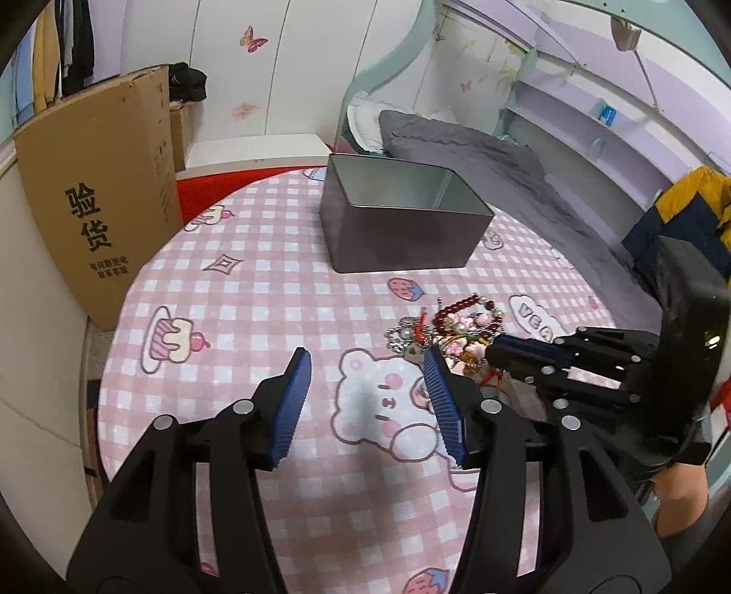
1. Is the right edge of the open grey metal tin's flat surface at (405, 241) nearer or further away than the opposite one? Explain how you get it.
Normal (right, down, forward): (0.26, 0.78, -0.57)
Result: further away
